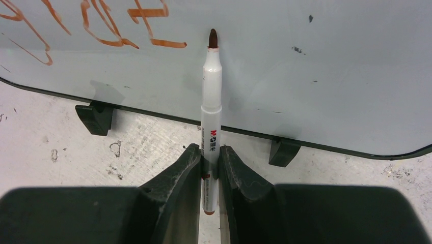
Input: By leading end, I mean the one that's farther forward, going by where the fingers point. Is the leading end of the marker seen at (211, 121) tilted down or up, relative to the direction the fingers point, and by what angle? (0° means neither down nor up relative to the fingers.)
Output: up by 75 deg
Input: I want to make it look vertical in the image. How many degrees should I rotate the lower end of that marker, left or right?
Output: turn it right by 1 deg
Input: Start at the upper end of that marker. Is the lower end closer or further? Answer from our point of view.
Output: further
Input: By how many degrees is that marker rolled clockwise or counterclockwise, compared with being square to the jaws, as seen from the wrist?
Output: clockwise by 1 deg
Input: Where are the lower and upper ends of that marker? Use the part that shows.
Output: (209, 214) and (213, 29)
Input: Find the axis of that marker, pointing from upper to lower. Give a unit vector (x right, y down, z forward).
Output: x=-0.03, y=0.82, z=0.58
